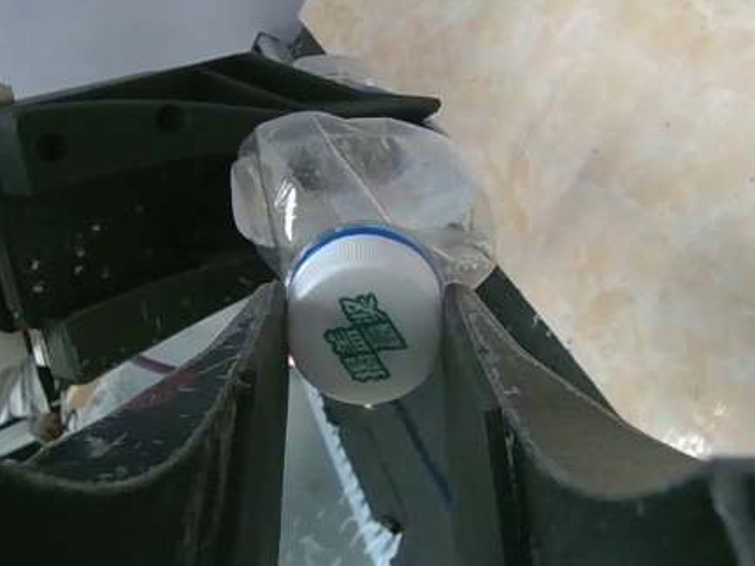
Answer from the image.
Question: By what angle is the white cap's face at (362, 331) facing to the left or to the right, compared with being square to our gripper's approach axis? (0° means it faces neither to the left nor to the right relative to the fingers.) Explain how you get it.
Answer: Normal (right, down, forward): x=0.01, y=0.40, z=-0.92
Fingers: x=0.01, y=-0.83, z=0.55
Result: 1 degree right.

